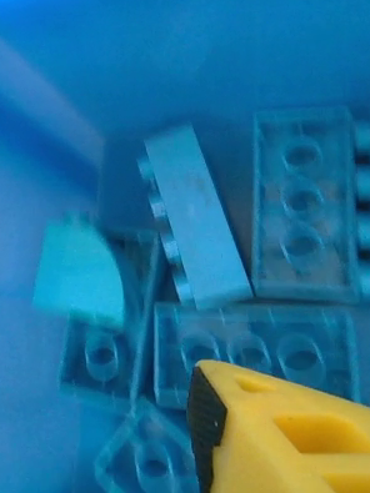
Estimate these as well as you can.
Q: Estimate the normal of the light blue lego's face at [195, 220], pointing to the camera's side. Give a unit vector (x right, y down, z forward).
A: x=-0.17, y=-0.14, z=-0.97
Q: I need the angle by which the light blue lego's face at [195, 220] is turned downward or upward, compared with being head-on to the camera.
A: 11 deg upward.
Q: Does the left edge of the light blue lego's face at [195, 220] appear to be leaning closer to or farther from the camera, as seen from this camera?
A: Farther from the camera.
